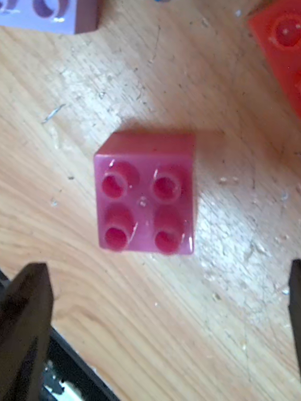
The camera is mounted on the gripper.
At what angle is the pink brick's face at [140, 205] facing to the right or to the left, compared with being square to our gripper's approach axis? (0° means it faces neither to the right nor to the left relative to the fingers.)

9° left.

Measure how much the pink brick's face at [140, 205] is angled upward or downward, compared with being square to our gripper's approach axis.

17° up.

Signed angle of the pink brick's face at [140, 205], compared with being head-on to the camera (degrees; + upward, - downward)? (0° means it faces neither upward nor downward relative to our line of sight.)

-28

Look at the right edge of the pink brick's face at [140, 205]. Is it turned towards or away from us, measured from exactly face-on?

Towards.

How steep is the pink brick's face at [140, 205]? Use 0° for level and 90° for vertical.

2°.

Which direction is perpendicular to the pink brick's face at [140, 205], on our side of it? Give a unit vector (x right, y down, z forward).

[-0.20, 0.44, -0.87]

